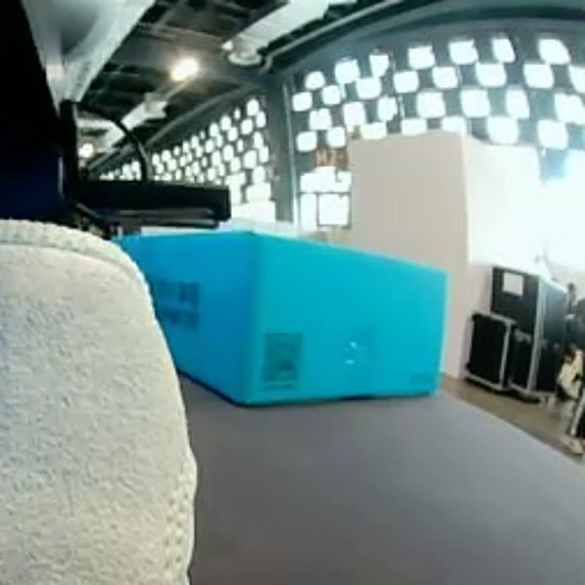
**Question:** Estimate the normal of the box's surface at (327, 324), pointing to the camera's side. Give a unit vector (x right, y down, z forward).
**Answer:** [0.64, 0.11, -0.76]

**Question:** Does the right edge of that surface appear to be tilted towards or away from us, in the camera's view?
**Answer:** away from us

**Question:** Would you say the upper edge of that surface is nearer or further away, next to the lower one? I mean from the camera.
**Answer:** nearer

